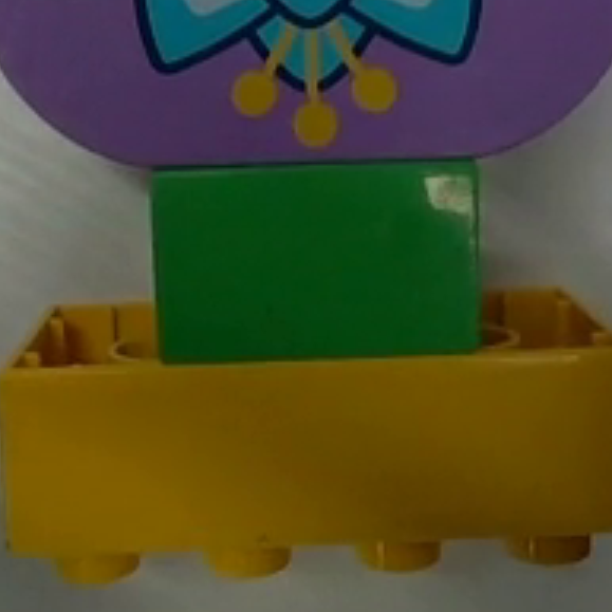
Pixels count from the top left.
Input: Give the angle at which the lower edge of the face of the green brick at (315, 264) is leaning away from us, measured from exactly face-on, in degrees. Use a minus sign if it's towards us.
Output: 12
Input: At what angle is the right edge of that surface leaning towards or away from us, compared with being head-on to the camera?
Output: 2° away from us
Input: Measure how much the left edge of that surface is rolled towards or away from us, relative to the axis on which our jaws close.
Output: 2° towards us
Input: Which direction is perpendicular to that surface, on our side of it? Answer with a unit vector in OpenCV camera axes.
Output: (0.03, 0.23, -0.97)
